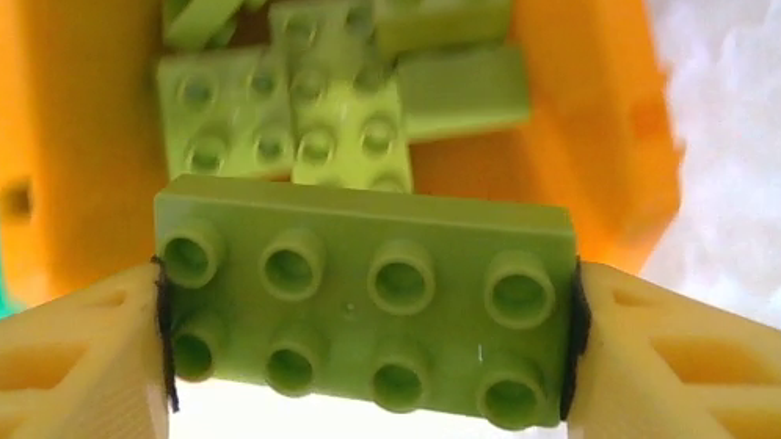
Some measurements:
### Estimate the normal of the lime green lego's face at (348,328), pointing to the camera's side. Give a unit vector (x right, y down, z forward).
x=-0.08, y=0.36, z=-0.93

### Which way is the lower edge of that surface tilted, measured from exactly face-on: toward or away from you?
Away from me.

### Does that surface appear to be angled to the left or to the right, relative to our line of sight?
To the left.

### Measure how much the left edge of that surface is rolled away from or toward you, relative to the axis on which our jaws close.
7 deg away from me.

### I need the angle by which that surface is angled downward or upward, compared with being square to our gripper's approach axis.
18 deg upward.

